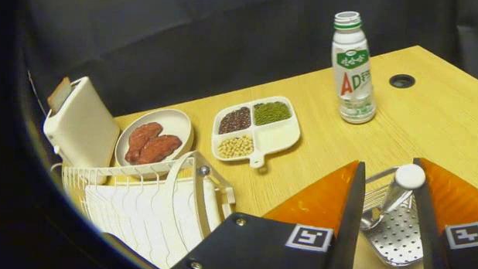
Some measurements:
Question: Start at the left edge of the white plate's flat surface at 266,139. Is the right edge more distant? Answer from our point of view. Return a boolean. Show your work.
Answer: Normal (right, down, forward): x=-0.35, y=-0.69, z=-0.64
Result: False

